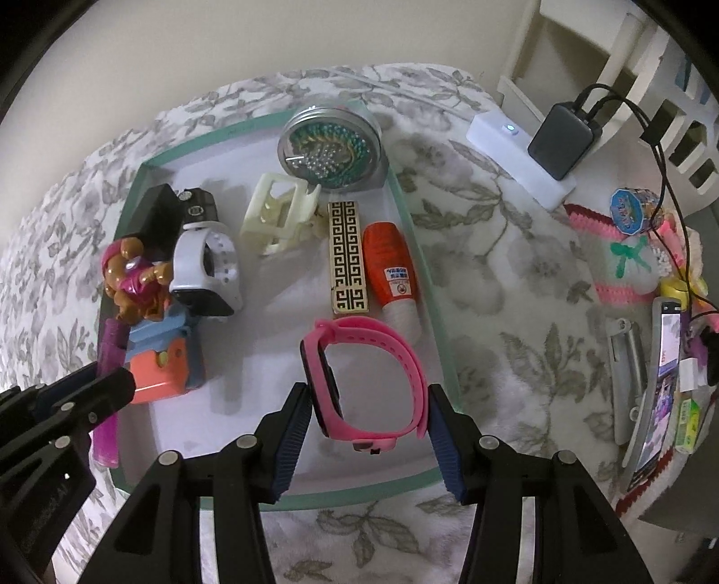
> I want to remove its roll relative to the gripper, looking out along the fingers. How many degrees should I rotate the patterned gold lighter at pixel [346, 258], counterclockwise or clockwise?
turn it 6 degrees clockwise
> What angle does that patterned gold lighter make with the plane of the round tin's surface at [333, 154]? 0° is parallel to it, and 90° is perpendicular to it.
79 degrees
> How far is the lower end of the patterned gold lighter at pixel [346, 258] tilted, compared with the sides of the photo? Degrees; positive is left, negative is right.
-4
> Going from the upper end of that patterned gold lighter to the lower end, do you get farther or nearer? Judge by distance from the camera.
nearer
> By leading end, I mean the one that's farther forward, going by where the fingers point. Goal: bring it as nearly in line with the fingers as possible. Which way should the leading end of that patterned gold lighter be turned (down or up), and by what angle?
turn it 59 degrees down
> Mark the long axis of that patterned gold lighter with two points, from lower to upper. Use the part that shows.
[350, 315] and [343, 200]
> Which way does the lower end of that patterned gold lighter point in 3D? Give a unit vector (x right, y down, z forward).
x=0.08, y=0.93, z=-0.37
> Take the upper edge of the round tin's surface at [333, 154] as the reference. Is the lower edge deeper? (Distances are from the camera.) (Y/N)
Y
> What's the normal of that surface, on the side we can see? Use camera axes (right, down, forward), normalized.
x=-0.03, y=0.86, z=-0.51
